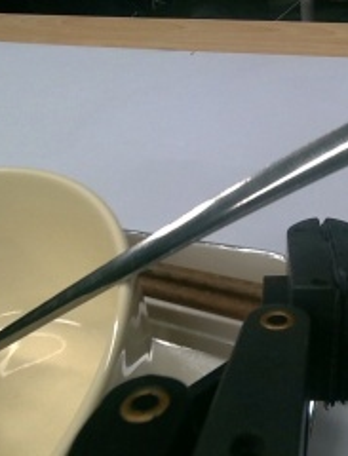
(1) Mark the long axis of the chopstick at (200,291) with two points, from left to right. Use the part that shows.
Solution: (138,277) and (260,303)
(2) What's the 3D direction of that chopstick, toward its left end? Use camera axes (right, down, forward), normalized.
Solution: (-0.80, -0.13, 0.58)
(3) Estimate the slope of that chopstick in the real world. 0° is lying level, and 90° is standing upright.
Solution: 7 degrees
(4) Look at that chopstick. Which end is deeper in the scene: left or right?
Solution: Left
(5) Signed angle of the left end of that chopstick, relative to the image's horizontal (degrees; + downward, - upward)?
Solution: -12
